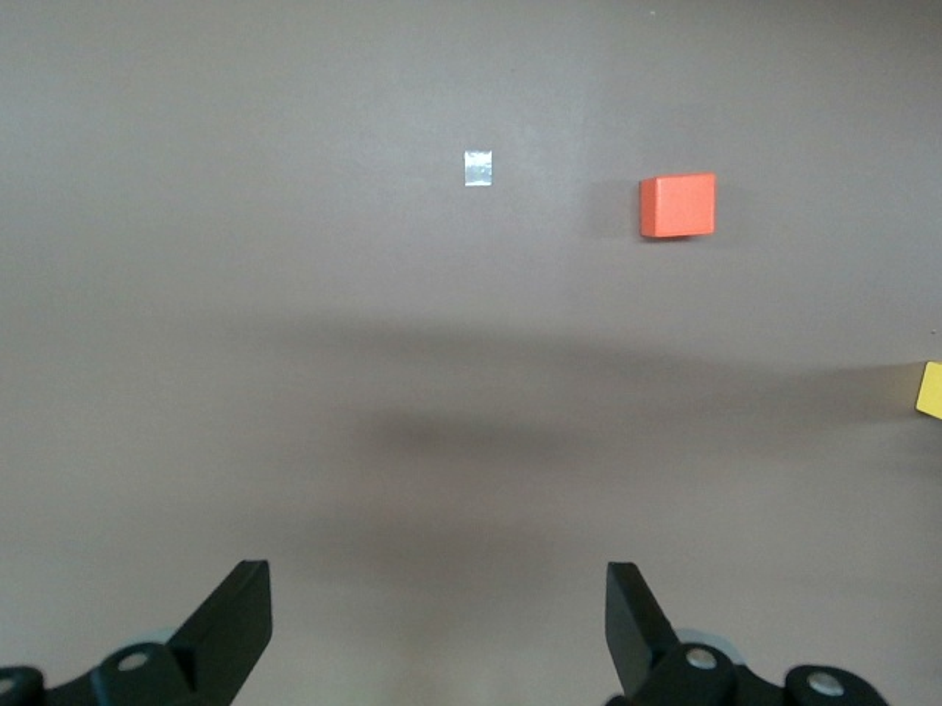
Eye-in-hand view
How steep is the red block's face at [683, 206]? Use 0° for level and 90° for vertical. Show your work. Normal (right, down, forward): [0.01, 0.20, -0.98]
Up: [-0.01, 0.23, -0.97]
Result: 2 deg
